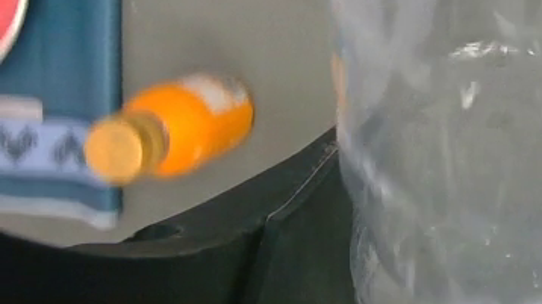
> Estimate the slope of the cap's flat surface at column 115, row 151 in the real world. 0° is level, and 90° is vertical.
4°
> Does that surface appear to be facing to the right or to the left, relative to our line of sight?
left
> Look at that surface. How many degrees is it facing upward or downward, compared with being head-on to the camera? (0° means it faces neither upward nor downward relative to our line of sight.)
14° down
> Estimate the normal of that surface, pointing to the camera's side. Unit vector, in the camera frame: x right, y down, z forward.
[-0.38, 0.21, -0.90]
